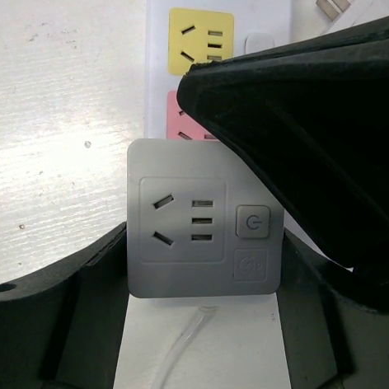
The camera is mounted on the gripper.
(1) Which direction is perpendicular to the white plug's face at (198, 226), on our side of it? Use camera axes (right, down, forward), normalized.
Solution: x=0.07, y=0.06, z=-1.00
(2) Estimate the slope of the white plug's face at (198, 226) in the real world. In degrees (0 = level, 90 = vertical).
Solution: 3 degrees.
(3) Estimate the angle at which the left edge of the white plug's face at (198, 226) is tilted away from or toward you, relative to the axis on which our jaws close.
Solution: Toward by 9 degrees.
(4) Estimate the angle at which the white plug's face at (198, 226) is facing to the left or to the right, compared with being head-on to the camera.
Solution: Right by 5 degrees.
